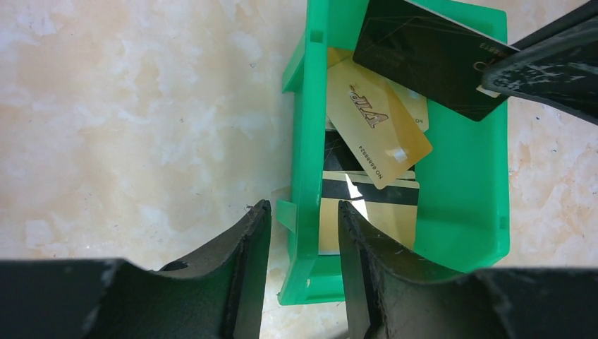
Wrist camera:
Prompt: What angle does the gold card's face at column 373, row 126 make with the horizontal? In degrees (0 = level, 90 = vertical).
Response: 6°.

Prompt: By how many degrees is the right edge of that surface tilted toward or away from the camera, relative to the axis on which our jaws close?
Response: 10° away.

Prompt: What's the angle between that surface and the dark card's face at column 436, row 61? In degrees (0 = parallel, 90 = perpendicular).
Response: 86°.

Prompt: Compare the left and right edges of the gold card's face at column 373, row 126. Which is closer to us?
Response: Left.

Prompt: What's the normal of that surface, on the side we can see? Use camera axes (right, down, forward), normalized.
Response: [0.16, -0.15, -0.98]

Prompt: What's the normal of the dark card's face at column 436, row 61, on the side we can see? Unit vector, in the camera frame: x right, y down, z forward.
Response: [-0.49, 0.83, -0.27]

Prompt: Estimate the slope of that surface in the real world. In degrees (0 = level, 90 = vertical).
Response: 84°.

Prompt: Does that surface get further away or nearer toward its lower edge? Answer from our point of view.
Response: Further away.

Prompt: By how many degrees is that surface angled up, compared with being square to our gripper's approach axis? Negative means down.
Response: -22

